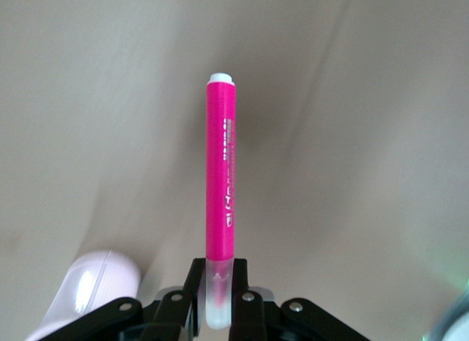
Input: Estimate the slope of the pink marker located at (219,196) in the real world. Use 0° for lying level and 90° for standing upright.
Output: 16 degrees
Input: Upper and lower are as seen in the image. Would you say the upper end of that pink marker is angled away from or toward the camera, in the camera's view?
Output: Toward the camera
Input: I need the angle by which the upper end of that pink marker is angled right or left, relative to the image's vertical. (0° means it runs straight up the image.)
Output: 0 degrees
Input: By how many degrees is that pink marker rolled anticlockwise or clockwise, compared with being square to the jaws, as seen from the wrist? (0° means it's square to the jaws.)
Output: Clockwise by 1 degree
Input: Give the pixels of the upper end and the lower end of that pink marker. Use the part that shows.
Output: (219,73) and (219,328)
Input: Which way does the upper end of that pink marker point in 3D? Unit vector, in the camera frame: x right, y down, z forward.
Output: [0.00, -1.00, -0.08]
